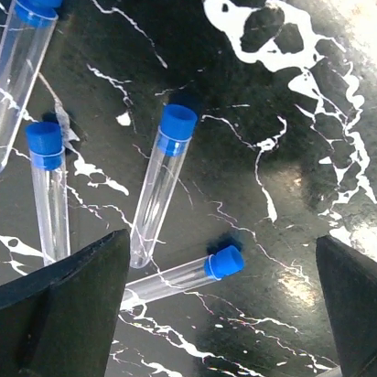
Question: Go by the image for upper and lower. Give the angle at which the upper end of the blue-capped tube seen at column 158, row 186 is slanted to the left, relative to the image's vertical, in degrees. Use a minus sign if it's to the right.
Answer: -17

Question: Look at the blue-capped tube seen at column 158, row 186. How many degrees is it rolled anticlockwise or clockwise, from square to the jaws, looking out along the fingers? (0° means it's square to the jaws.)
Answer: 19 deg clockwise

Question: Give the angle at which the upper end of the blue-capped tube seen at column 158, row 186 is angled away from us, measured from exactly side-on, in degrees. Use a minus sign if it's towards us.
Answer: -44

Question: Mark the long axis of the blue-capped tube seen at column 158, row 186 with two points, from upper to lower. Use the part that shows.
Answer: column 183, row 106 and column 134, row 268

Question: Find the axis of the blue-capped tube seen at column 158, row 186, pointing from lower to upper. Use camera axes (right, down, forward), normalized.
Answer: (0.27, -0.72, -0.65)

